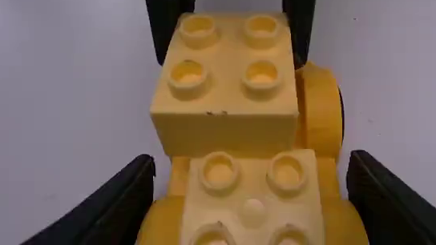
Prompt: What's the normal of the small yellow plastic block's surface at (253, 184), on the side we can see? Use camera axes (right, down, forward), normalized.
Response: [-0.08, -0.51, -0.86]

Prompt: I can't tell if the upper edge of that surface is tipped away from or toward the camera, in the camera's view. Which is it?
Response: away

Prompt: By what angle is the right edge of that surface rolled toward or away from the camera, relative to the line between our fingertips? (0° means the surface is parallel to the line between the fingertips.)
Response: away by 1°

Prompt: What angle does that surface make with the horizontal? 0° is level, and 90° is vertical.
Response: 1°

